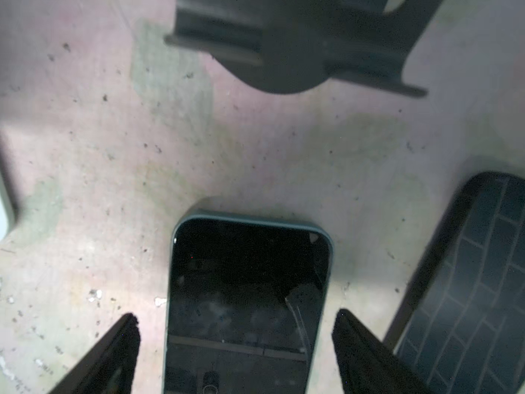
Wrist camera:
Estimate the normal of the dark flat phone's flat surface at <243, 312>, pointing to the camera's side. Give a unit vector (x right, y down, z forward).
[0.15, 0.26, -0.95]

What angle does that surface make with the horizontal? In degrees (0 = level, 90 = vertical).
1°

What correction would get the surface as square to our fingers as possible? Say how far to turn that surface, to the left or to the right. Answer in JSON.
{"turn": "left", "degrees": 1}

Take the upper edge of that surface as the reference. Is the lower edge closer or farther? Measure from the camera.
farther

